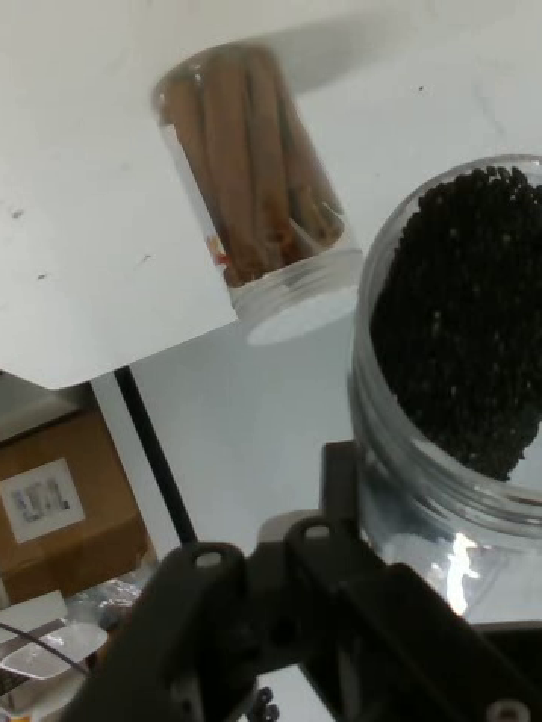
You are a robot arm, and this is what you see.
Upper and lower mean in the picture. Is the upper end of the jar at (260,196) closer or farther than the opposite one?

Farther.

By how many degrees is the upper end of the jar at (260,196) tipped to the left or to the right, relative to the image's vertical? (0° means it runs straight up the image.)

Left by 21 deg.

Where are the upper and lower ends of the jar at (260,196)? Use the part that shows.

(204,52) and (312,329)

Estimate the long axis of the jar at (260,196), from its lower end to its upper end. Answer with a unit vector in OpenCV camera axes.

x=-0.34, y=-0.92, z=0.20

